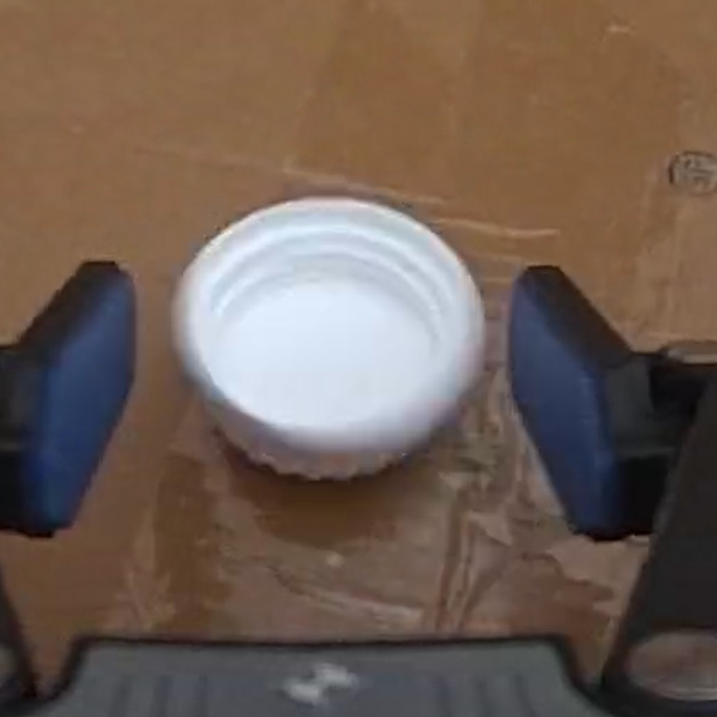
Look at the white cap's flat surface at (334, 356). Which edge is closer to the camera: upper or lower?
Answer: Lower.
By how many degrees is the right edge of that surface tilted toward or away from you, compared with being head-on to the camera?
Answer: Toward by 1 deg.
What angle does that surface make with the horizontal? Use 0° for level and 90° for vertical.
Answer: 14 deg.
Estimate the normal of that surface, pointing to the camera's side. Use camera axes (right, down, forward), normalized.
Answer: [0.00, -0.21, -0.98]
